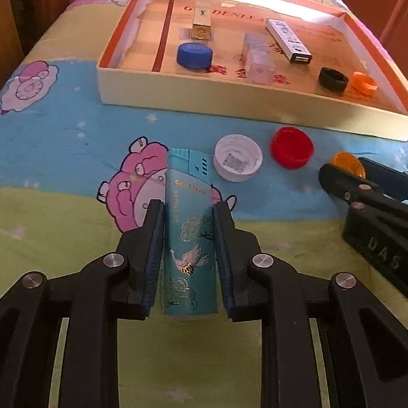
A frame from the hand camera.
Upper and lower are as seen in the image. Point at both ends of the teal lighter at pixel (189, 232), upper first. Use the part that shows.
(187, 148) and (191, 315)
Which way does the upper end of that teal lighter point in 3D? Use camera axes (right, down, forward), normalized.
x=-0.05, y=-0.95, z=0.31
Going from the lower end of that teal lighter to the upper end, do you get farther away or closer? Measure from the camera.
farther away
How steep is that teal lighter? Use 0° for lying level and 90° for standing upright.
6 degrees
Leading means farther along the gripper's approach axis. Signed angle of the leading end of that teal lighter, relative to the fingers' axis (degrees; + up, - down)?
42
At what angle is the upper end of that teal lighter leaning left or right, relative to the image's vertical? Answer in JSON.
{"direction": "left", "degrees": 2}
